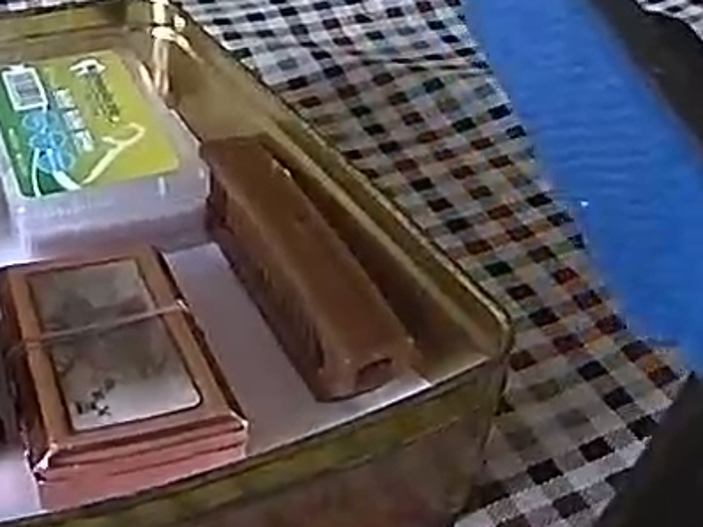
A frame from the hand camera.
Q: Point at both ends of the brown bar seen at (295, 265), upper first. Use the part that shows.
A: (217, 139) and (373, 389)
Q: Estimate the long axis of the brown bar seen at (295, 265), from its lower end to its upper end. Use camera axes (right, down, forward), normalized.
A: x=-0.43, y=-0.63, z=0.65
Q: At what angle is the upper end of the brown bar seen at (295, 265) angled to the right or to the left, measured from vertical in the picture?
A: to the left by 32°
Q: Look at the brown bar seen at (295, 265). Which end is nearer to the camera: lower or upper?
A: the lower end
